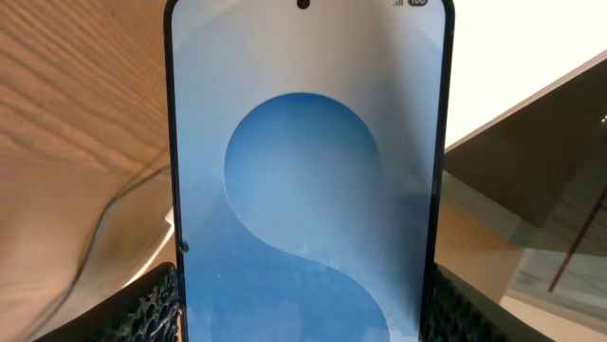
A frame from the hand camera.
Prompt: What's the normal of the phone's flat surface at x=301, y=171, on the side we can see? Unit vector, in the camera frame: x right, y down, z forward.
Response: [-0.06, 0.17, -0.98]

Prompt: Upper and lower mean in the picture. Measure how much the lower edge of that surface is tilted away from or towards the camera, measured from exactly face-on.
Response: Away by 10°

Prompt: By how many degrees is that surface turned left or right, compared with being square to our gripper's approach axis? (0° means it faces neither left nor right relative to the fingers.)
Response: Left by 3°

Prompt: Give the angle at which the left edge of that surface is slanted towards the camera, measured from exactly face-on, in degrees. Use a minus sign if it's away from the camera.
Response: -4

